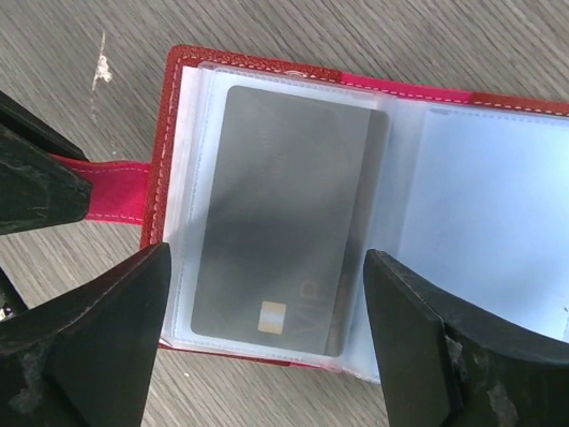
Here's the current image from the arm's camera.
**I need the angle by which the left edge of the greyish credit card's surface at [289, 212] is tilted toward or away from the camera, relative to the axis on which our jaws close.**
Toward by 2 degrees

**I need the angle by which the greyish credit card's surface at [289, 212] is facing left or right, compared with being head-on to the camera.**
Right by 4 degrees

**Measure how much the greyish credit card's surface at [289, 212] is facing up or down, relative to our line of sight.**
Down by 7 degrees

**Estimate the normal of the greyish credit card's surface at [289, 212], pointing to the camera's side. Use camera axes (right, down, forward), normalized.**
(0.06, 0.13, -0.99)

